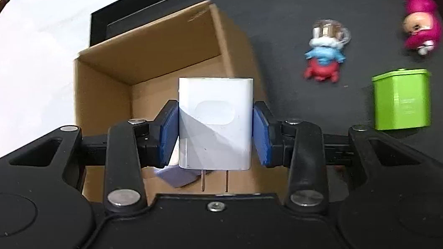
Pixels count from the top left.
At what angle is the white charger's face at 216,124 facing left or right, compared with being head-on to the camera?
left by 3°
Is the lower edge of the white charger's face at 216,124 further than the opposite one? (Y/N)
Y
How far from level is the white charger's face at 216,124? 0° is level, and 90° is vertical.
26°
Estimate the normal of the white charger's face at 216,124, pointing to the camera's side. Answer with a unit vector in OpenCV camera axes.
x=-0.04, y=0.17, z=-0.98
